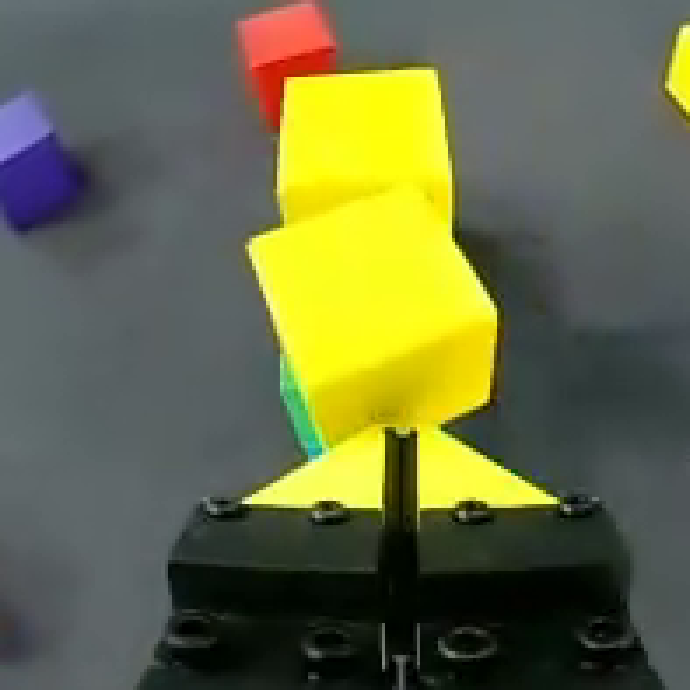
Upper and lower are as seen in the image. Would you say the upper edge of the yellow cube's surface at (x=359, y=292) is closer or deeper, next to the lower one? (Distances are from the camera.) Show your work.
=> Normal (right, down, forward): x=-0.12, y=-0.49, z=-0.87
Result: Deeper.
